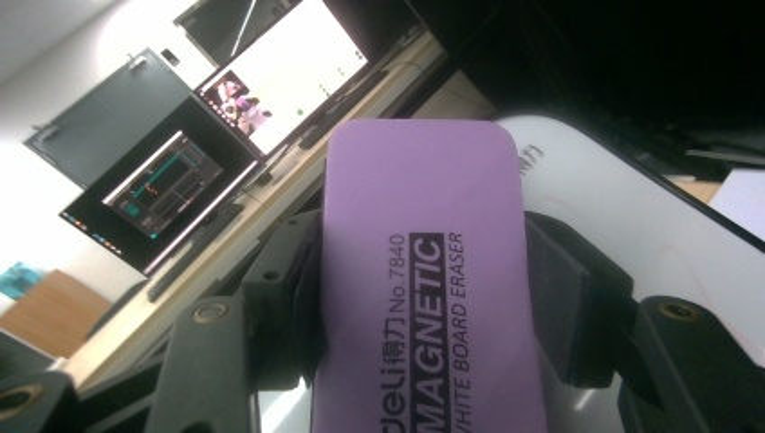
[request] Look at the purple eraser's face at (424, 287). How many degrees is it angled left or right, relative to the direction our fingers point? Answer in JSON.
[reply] {"direction": "left", "degrees": 3}
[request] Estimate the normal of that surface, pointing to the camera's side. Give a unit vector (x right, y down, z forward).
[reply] x=-0.05, y=-0.26, z=-0.96
